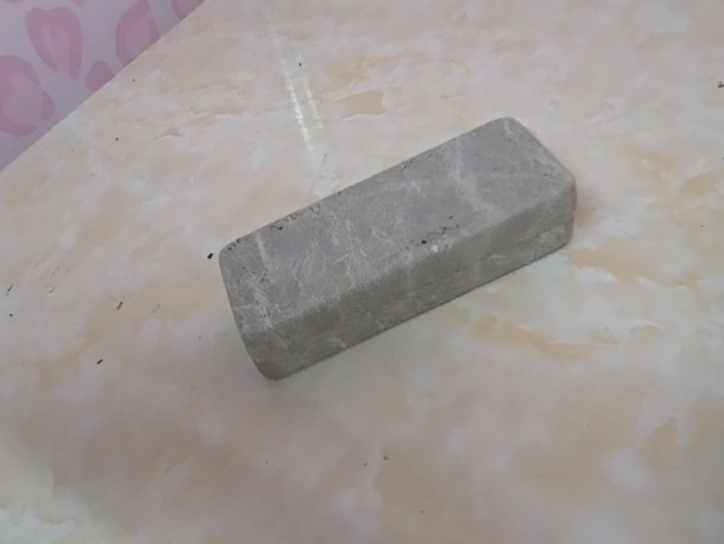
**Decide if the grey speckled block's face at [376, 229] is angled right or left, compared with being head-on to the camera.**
left

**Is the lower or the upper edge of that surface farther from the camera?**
the upper edge

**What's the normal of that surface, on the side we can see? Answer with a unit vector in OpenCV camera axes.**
x=-0.22, y=-0.71, z=-0.67

